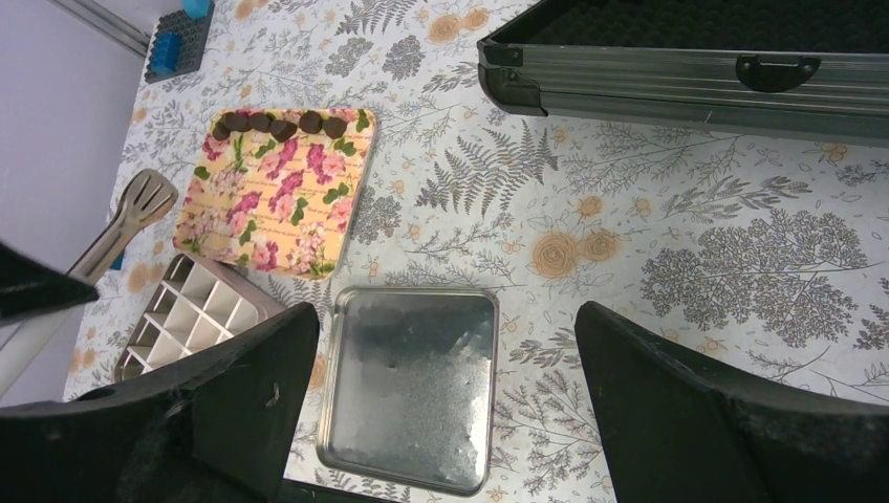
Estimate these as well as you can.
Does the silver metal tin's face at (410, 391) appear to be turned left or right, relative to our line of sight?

left

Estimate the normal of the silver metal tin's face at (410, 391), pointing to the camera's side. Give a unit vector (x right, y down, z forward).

(-0.42, -0.24, -0.88)

